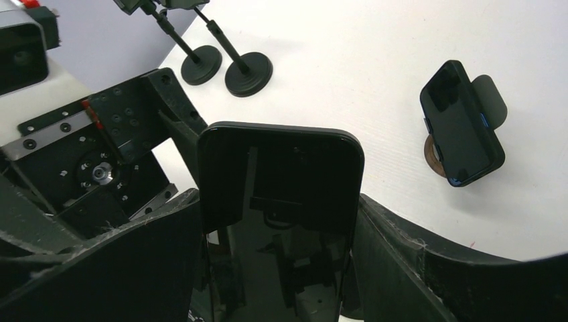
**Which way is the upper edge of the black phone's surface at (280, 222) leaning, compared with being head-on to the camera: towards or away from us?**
towards

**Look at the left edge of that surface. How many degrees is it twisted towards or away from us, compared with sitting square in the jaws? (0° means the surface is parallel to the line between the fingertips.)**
away by 8°

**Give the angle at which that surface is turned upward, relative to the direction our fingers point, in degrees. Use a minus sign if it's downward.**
31

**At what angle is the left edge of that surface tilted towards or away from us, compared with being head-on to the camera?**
away by 9°

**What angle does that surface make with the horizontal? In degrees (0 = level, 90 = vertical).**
44°

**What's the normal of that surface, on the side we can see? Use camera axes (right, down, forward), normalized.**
(-0.13, 0.33, -0.93)

